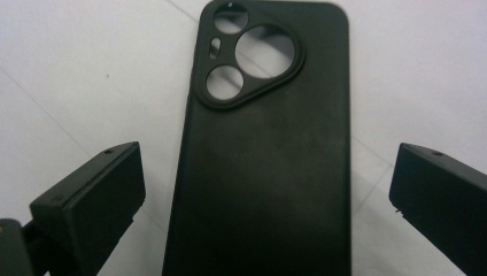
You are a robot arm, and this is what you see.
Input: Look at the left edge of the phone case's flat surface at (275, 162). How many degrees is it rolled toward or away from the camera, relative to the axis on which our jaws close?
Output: Away from the camera by 3°
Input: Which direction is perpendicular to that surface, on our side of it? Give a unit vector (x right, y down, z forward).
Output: (-0.04, -0.20, -0.98)
